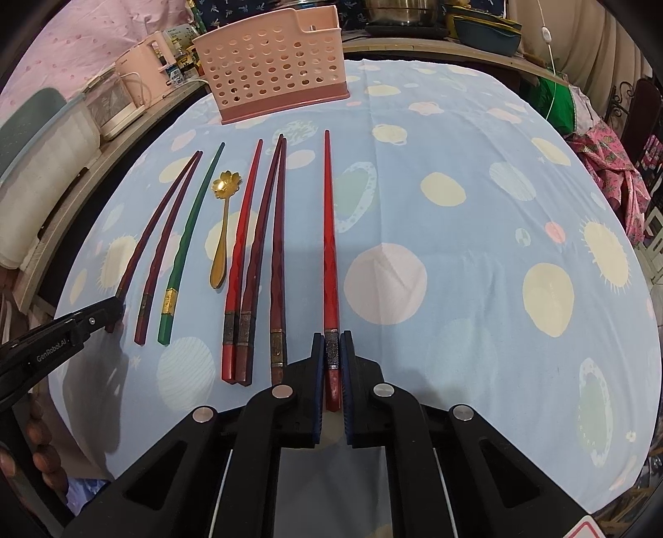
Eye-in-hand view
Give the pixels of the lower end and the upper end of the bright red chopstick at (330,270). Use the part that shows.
(334,411) and (326,130)
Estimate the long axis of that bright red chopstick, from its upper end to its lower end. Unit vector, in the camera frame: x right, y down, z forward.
x=0.02, y=0.83, z=-0.56
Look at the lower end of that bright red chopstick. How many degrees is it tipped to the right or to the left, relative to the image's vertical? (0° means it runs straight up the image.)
2° right
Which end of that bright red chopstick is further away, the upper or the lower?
upper
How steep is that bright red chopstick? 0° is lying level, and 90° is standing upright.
2°
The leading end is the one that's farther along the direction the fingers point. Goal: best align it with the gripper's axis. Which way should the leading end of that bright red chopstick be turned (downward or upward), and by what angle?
turn it 43° down
